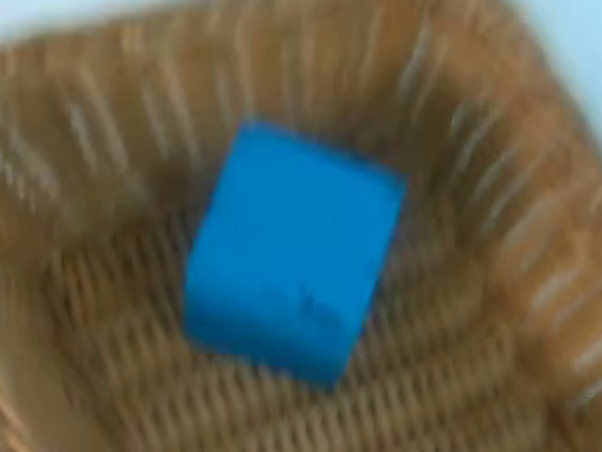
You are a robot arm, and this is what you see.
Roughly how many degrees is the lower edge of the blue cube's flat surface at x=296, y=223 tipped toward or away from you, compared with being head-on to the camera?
Toward by 25°
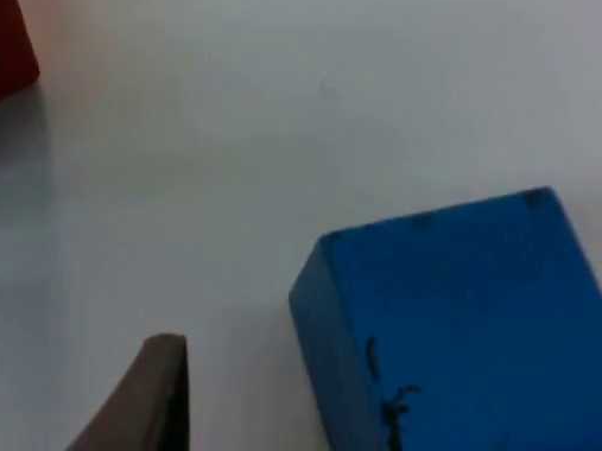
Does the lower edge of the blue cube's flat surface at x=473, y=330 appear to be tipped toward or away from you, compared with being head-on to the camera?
Toward
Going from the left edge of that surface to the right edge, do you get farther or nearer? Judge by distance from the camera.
Farther
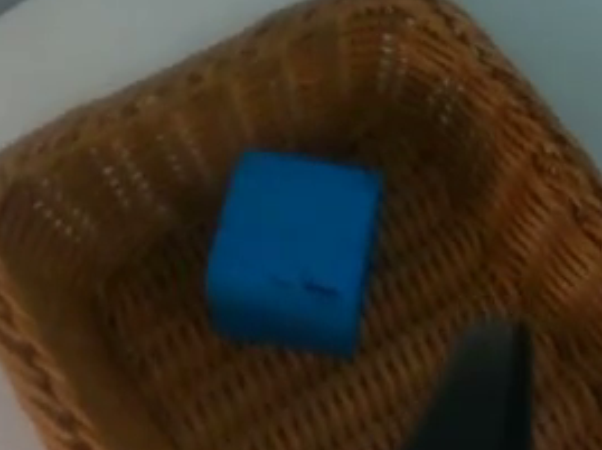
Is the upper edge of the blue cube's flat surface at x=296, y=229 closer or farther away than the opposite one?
Farther away
